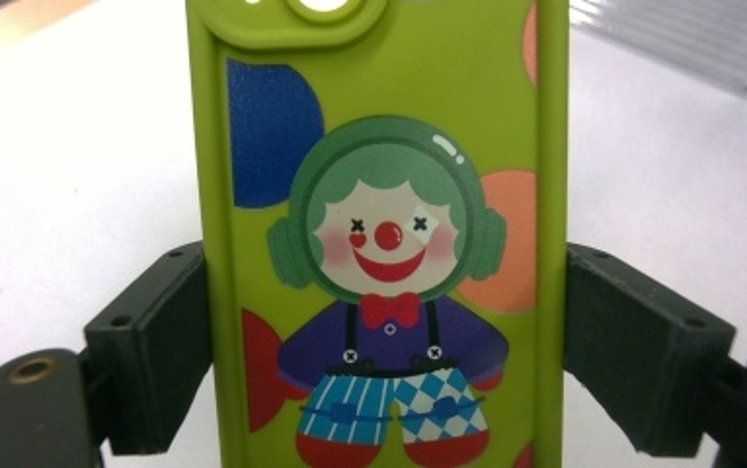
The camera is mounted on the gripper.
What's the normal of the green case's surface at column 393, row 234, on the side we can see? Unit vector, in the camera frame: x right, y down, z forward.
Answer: x=0.08, y=0.13, z=-0.99
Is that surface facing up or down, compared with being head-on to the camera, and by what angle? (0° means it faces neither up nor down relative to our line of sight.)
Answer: 8 degrees down
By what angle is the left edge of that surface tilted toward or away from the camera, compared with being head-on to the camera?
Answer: 7 degrees toward the camera
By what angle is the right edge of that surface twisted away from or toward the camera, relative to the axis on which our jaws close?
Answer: 1 degree away from the camera
